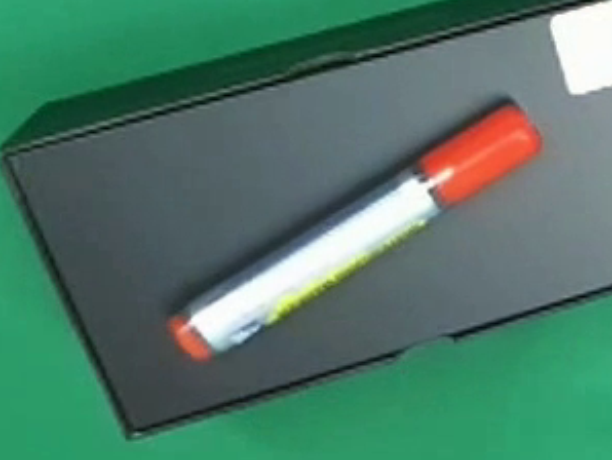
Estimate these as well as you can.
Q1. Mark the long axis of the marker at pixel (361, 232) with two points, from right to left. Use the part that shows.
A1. (531, 121) and (181, 349)

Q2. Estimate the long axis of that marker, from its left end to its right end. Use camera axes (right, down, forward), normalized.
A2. (0.81, -0.56, -0.18)

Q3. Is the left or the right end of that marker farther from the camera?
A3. The left end.

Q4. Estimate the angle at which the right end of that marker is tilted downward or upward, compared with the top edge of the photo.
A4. 33 degrees upward.

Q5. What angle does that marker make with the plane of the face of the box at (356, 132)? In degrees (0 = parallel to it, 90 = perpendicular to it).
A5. 0 degrees.

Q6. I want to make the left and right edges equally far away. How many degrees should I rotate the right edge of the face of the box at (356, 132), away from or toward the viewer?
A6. Turn it 2 degrees away from the viewer.

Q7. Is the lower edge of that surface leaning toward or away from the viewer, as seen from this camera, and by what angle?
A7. 9 degrees away from the viewer.

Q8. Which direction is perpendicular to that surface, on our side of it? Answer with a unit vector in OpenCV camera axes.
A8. (-0.07, 0.21, -0.98)

